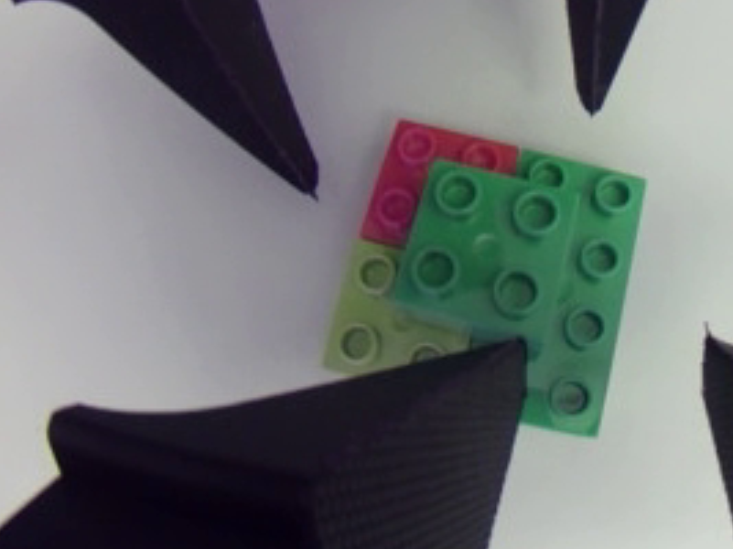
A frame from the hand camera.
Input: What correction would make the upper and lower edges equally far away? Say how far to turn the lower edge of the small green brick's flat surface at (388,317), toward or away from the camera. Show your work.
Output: Normal (right, down, forward): x=-0.22, y=-0.26, z=-0.94
Result: Turn it away from the camera by 11°.
